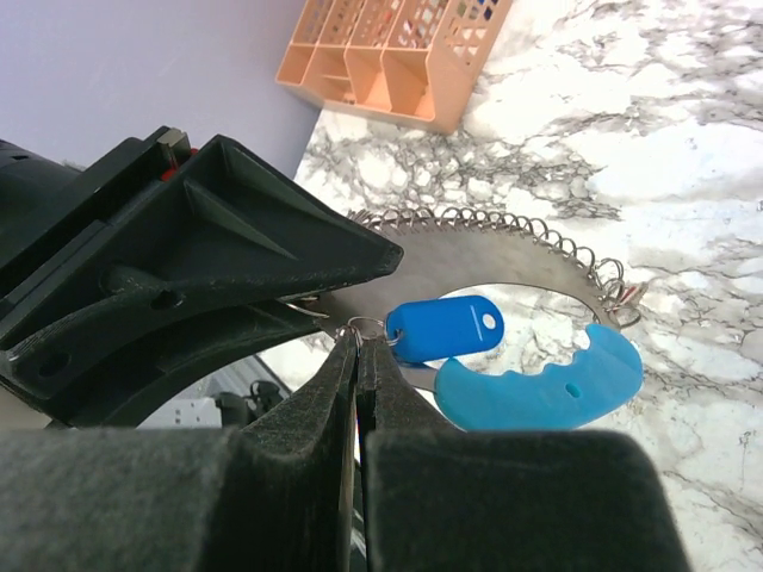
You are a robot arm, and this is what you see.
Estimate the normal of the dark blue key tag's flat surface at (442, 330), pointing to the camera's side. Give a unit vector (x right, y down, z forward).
x=0.13, y=-0.33, z=-0.94
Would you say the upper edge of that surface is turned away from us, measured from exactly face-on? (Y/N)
Y
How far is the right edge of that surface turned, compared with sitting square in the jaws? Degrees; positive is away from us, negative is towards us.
7
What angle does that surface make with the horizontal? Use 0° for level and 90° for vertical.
50 degrees
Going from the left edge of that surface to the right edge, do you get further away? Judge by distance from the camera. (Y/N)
Y
